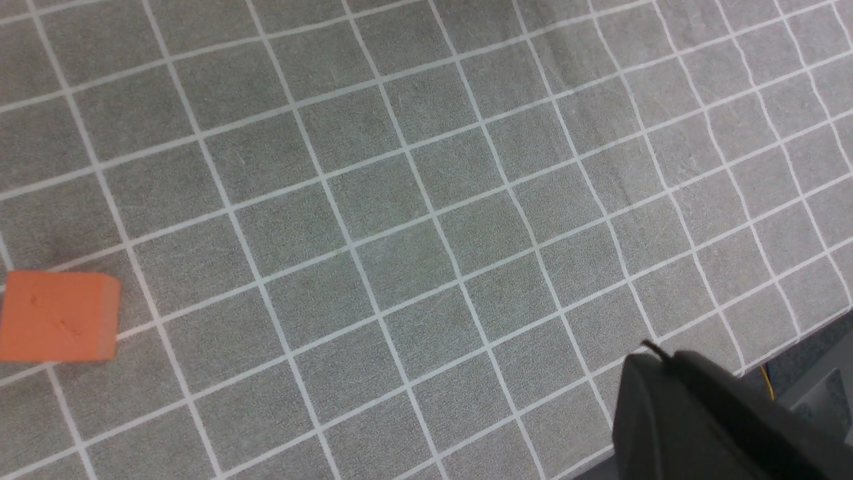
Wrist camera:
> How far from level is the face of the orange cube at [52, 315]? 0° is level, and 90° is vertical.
1°
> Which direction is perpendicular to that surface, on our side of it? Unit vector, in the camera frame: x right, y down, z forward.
[0.25, -0.14, -0.96]
